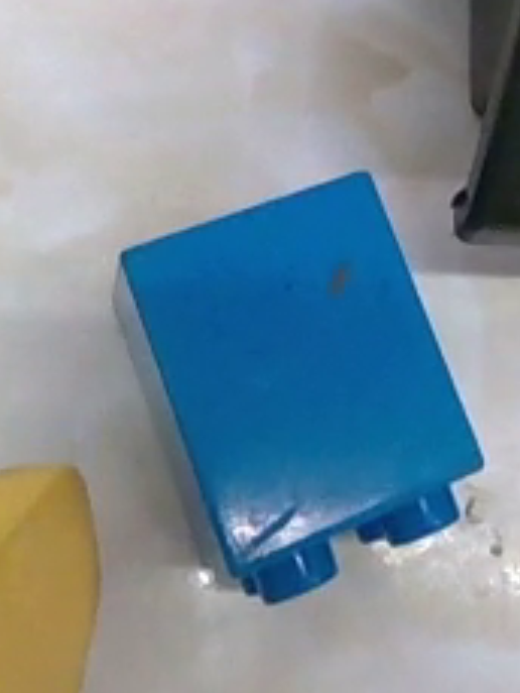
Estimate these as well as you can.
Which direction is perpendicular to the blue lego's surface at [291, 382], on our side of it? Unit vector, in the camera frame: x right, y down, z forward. [0.10, -0.14, -0.98]
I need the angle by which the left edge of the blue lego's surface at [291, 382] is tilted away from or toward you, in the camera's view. toward by 7°
